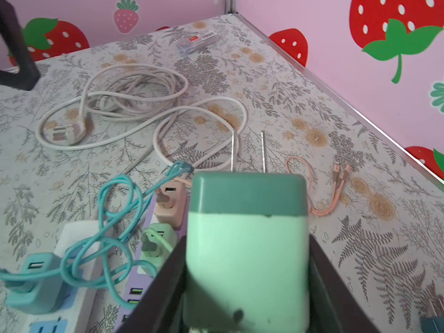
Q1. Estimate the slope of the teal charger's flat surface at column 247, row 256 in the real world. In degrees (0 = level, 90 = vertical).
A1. 28 deg

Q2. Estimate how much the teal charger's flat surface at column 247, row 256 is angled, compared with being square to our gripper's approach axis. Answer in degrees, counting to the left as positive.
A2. 1

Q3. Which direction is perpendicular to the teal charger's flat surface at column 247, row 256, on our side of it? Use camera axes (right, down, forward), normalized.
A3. x=-0.10, y=-0.08, z=-0.99

